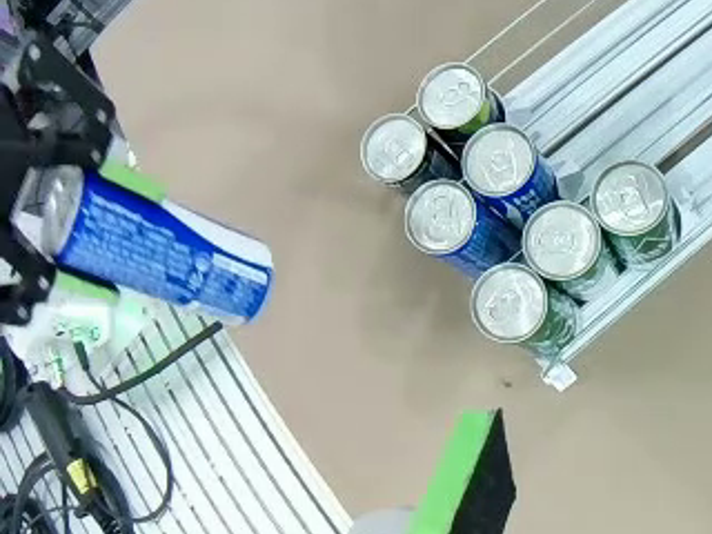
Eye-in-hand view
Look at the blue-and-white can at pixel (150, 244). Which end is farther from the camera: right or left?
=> The right end
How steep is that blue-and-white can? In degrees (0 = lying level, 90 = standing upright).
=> 62°
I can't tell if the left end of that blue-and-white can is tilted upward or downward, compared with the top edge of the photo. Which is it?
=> Upward
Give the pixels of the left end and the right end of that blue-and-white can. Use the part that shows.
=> (34, 197) and (269, 288)
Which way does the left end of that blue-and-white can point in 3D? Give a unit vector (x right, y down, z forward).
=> (-0.77, -0.28, -0.57)
